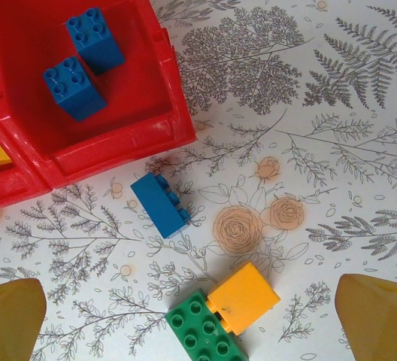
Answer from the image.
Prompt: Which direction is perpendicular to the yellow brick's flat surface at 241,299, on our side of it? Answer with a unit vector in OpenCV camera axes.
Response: [-0.08, -0.19, -0.98]

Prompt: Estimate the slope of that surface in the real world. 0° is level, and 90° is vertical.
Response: 1°.

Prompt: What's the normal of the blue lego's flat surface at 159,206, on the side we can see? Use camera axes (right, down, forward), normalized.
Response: [-0.06, -0.18, -0.98]

